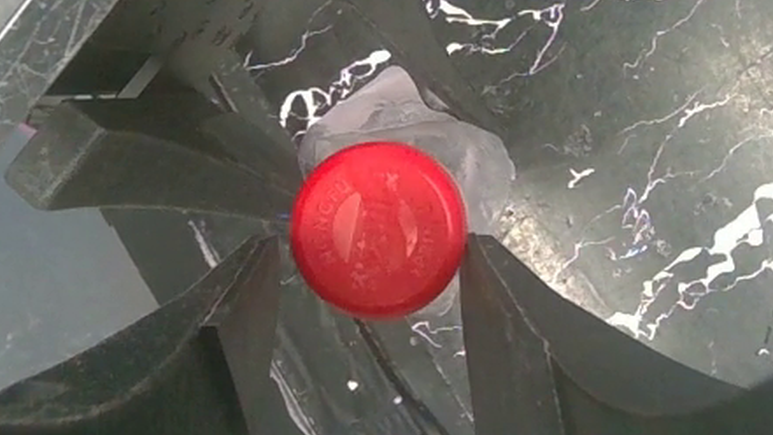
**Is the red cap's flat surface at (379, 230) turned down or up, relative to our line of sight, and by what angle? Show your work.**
Normal (right, down, forward): [-0.16, 0.02, -0.99]
Result: 2° down.

